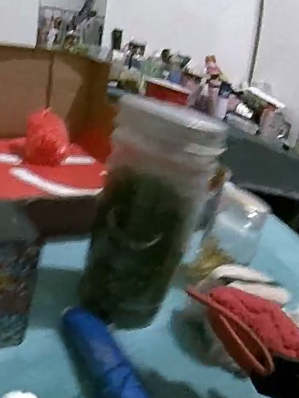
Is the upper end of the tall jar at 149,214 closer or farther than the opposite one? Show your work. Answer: Ends: upper 179,104; lower 111,322
Axis, lower to upper (right, down, forward): (0.30, -0.90, -0.33)
Result: closer
